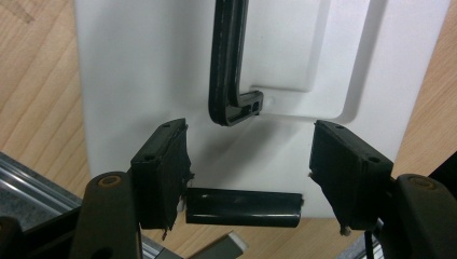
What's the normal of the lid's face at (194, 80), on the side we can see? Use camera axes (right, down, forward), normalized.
x=0.08, y=0.26, z=-0.96
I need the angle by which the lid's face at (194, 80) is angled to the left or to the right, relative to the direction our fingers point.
to the right by 5°
